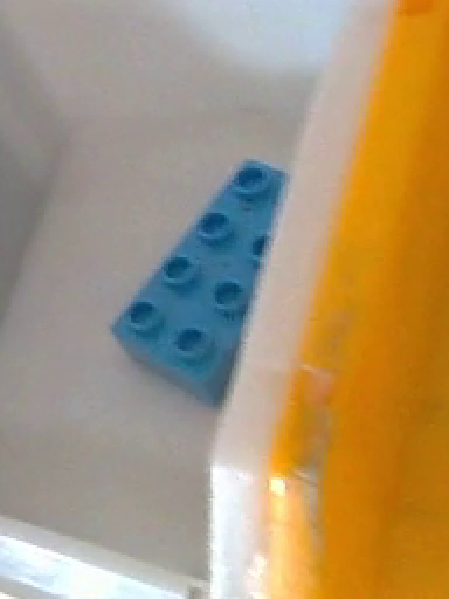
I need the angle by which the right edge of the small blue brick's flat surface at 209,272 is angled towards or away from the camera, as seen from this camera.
14 deg towards
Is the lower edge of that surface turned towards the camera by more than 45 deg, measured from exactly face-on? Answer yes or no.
No
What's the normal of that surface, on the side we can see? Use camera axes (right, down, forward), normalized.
(-0.20, -0.41, -0.89)
